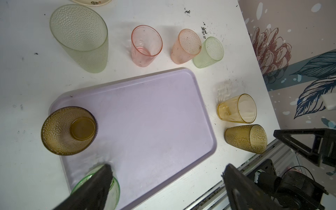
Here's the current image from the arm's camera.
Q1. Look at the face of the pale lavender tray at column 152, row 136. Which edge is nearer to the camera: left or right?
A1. the left edge

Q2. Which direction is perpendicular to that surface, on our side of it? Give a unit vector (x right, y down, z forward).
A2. x=0.39, y=-0.15, z=-0.91

